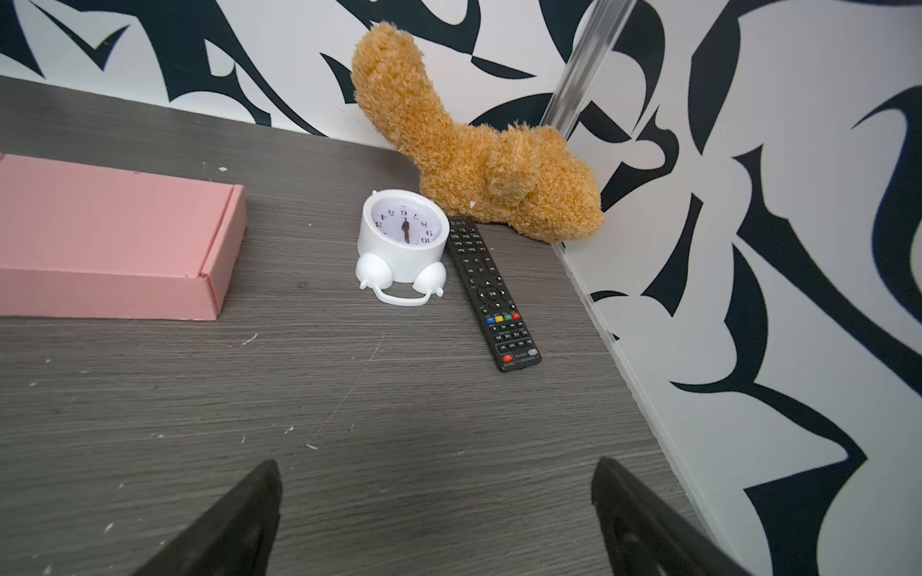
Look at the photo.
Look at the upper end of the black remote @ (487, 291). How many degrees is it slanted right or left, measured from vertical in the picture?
Left by 25 degrees.
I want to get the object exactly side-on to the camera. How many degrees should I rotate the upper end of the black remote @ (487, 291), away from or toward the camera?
Turn it toward the camera by 31 degrees.
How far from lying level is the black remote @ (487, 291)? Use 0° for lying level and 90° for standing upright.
5 degrees.
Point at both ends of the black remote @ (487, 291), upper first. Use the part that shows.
(451, 215) and (524, 370)
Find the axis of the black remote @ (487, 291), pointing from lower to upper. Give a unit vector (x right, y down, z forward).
x=-0.35, y=-0.77, z=0.53
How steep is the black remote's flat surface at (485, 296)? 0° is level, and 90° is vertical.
5 degrees.
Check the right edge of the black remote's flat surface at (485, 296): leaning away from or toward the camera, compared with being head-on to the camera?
Away from the camera.
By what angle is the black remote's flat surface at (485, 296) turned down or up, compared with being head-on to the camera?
Up by 41 degrees.
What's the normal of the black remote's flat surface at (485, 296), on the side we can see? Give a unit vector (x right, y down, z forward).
x=0.34, y=-0.63, z=-0.70
